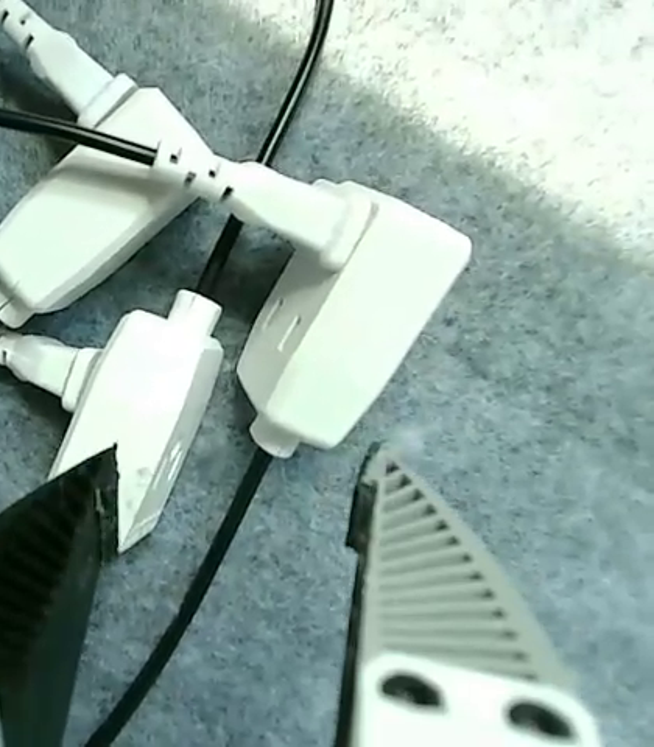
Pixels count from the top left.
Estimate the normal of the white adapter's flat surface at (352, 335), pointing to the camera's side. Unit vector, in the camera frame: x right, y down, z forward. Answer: (0.20, 0.34, -0.92)
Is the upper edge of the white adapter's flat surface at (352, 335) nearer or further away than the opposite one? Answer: Nearer.
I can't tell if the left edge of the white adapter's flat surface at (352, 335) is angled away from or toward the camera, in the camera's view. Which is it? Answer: Toward.
